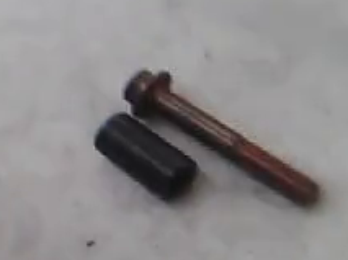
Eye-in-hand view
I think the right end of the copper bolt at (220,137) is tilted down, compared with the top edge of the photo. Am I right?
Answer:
Yes
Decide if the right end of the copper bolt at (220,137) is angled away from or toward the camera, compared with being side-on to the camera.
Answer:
Toward
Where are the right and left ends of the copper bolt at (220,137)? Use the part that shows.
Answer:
(317,200) and (131,80)
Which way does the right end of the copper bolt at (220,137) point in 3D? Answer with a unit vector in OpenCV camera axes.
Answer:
x=0.72, y=0.53, z=-0.45
